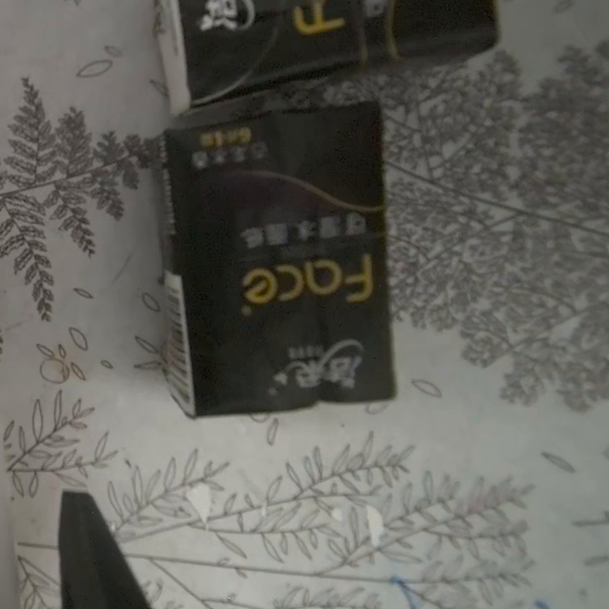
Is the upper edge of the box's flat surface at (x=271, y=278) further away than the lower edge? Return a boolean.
false
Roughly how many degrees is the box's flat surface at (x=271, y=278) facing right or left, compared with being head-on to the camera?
right by 23°
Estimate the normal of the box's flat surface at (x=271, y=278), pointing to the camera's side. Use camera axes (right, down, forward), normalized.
[0.42, 0.20, -0.88]
